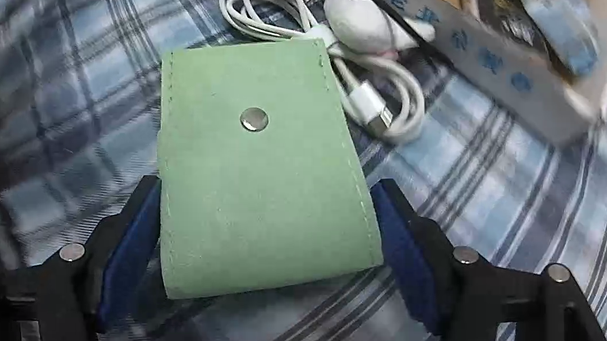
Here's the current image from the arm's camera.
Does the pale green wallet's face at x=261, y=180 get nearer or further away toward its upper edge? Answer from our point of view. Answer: further away
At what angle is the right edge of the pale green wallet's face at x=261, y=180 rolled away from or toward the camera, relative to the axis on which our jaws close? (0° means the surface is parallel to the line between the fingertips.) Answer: away by 3 degrees
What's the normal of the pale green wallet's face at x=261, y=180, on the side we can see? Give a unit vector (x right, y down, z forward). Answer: [0.15, -0.36, -0.92]
